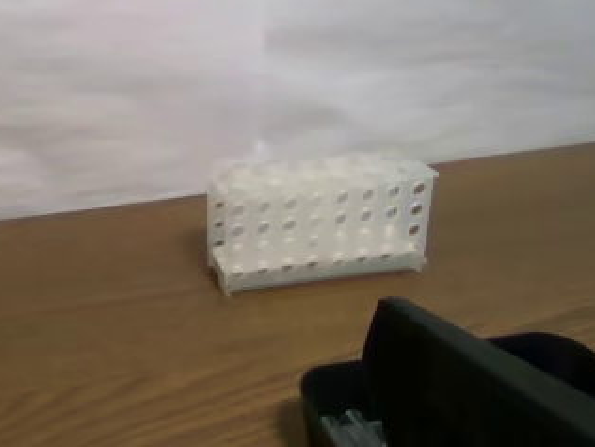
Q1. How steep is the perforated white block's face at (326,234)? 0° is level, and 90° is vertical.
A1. 89°.

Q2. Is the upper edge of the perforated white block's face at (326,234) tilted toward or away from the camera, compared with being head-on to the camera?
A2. Toward the camera.

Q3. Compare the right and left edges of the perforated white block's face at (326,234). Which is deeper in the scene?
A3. The right edge.

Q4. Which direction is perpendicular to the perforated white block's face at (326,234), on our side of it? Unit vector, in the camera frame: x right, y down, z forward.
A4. x=0.40, y=0.45, z=-0.80

